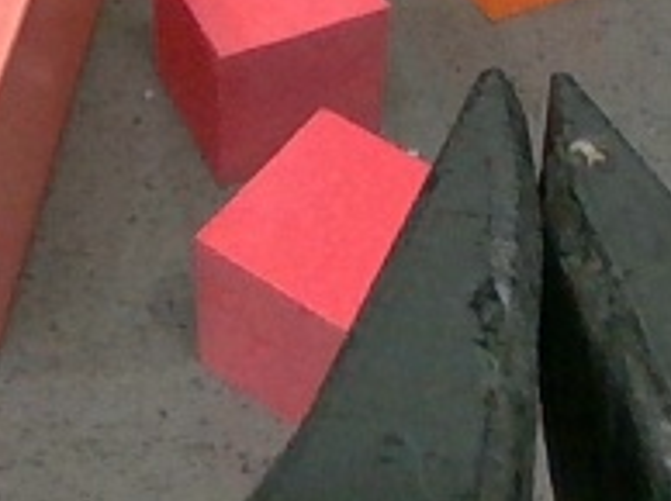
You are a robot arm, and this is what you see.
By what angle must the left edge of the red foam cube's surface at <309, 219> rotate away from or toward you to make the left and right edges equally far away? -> turn it 2 degrees away from me
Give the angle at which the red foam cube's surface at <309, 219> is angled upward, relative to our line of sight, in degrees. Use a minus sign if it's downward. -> 39
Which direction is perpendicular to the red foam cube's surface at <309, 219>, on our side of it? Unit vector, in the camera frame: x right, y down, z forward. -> [0.04, -0.62, -0.79]
